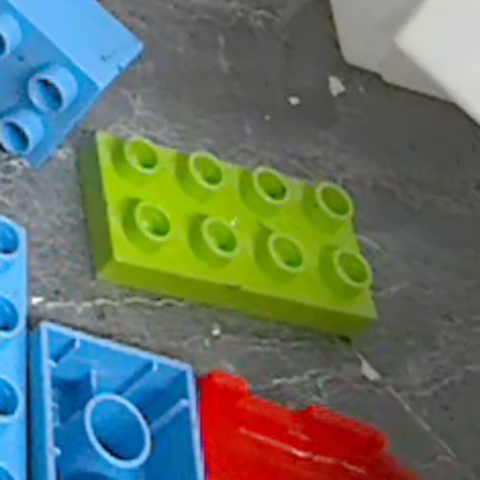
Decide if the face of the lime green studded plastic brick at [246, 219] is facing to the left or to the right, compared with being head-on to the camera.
right
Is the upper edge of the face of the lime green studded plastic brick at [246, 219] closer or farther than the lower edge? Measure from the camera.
farther
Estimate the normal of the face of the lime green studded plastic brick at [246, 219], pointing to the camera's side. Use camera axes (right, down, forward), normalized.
(0.54, -0.48, -0.69)
